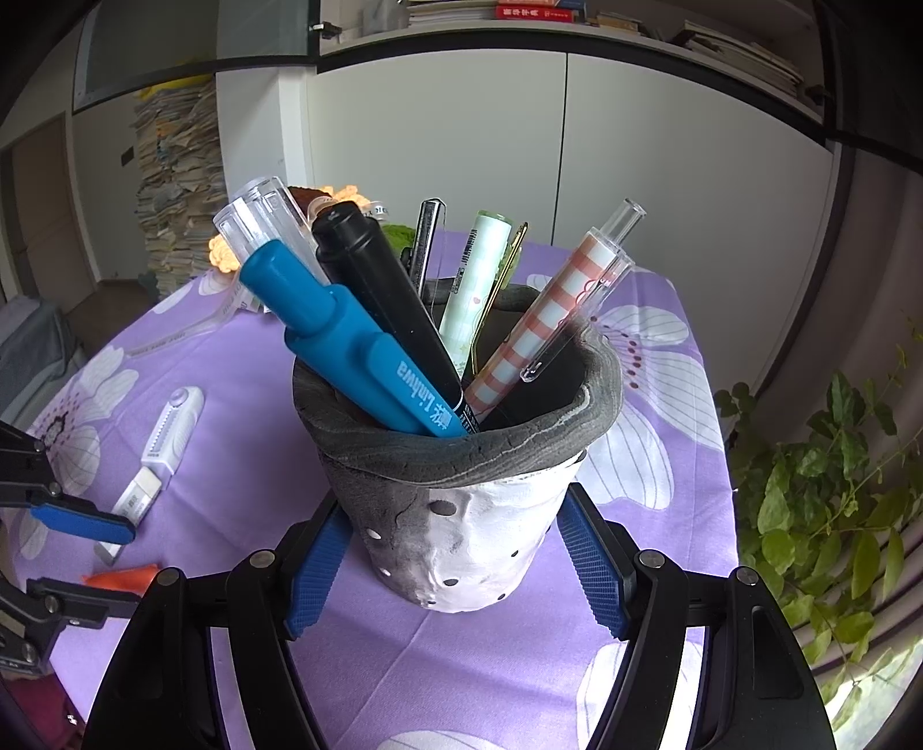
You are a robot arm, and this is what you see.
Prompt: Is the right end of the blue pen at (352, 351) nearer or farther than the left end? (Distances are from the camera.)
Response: farther

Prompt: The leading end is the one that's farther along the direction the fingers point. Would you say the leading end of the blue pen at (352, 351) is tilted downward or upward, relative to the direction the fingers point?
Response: down

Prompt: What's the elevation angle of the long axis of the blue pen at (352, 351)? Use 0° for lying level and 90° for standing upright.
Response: 60°

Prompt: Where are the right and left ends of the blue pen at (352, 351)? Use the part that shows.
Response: (457, 446) and (251, 253)

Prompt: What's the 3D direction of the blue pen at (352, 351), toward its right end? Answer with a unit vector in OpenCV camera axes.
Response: (0.45, 0.55, 0.70)

